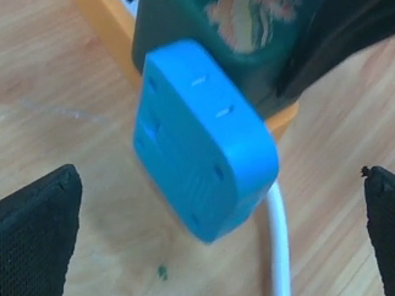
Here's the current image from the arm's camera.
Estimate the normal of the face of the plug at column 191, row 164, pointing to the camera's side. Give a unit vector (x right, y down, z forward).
[-0.78, 0.41, -0.47]

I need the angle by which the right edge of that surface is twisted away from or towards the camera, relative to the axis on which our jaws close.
48° towards

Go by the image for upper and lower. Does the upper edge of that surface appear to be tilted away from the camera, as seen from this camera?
no

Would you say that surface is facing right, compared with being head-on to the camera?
no

